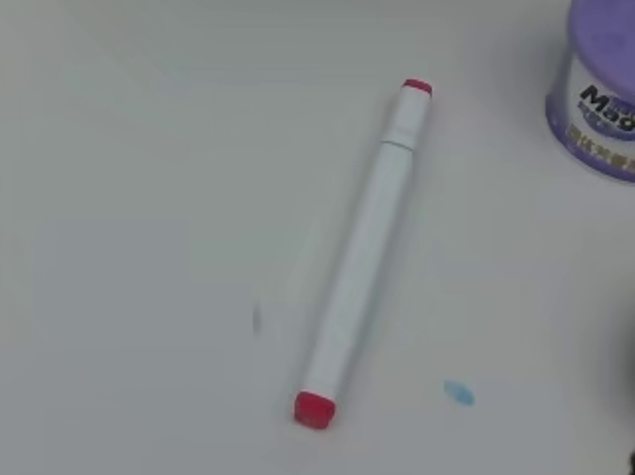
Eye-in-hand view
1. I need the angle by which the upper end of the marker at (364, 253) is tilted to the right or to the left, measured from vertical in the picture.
17 deg right
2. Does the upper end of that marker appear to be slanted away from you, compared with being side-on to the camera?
yes
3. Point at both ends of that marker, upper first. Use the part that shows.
(418, 80) and (310, 427)
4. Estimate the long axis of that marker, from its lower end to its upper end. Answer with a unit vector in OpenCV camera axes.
(0.27, -0.78, 0.56)
